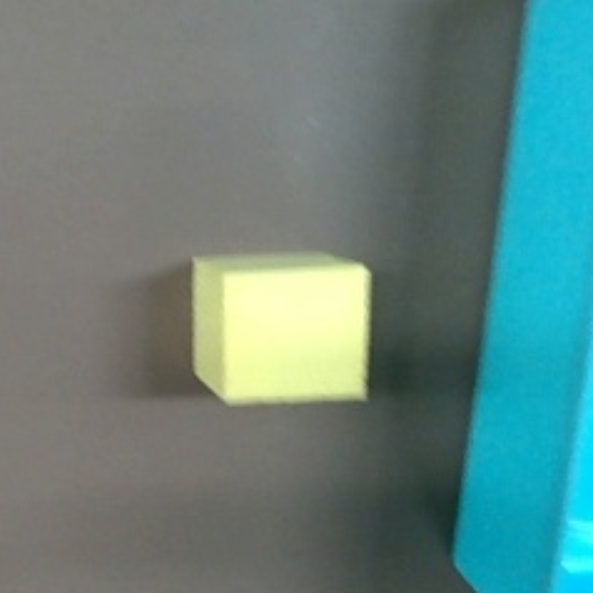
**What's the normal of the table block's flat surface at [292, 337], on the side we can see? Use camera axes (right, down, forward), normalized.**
x=0.31, y=0.15, z=-0.94

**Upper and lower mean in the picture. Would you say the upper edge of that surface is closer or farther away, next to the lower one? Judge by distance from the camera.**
Closer

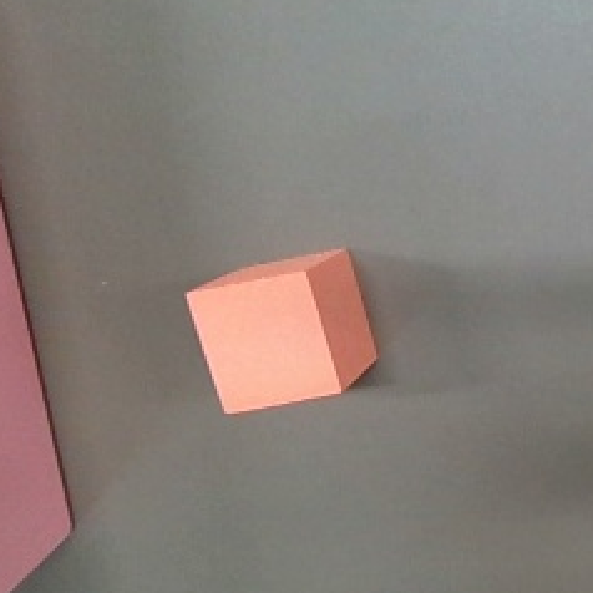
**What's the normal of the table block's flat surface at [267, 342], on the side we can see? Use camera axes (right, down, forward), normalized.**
x=-0.31, y=0.22, z=-0.92

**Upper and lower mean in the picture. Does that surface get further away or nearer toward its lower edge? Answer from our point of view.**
Further away

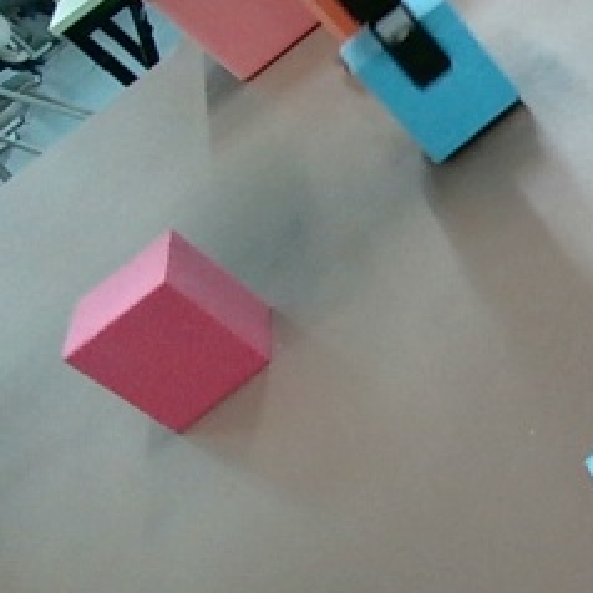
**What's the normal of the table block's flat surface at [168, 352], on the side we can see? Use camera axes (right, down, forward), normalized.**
x=0.02, y=0.47, z=-0.88

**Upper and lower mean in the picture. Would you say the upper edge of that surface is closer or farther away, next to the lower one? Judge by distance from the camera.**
Closer

